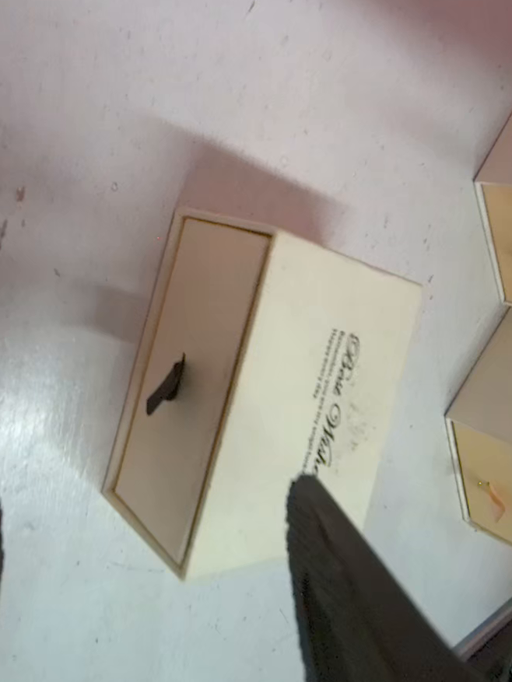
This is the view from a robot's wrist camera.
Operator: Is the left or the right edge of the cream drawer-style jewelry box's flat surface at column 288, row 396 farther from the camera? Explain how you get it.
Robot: Normal (right, down, forward): [0.70, 0.30, -0.65]
Result: right
